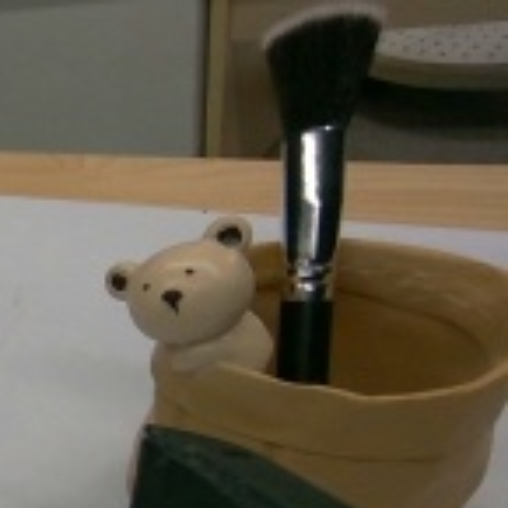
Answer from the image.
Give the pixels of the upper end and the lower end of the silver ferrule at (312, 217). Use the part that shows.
(314, 130) and (309, 300)
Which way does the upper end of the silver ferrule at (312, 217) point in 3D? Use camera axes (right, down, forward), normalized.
[-0.03, -0.99, 0.13]
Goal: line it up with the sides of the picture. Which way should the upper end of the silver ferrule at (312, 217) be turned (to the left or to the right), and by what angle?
turn it 2 degrees to the left
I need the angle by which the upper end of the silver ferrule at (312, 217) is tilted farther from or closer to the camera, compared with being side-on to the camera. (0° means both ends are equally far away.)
9 degrees farther from the camera
